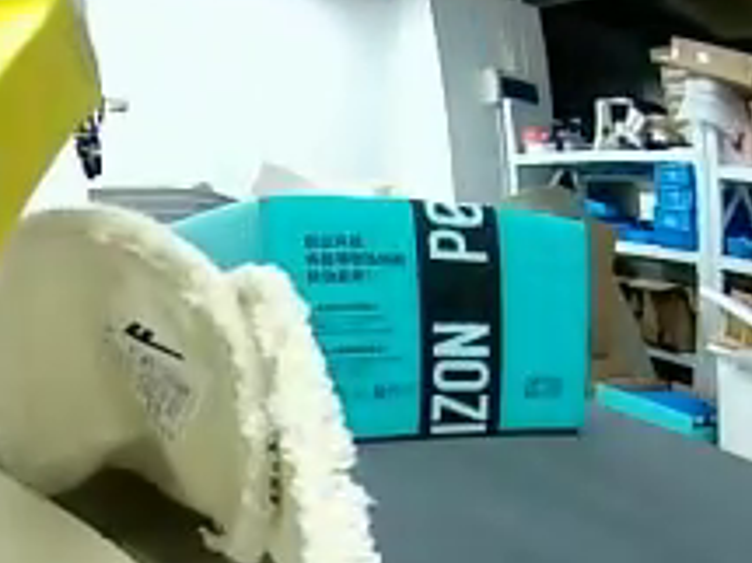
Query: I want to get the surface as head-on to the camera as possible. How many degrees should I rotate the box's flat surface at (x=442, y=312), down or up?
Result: turn it 5 deg up
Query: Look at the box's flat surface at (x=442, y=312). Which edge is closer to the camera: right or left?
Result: left
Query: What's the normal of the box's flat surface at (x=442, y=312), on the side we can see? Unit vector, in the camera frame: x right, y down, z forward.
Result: x=0.44, y=0.03, z=-0.90
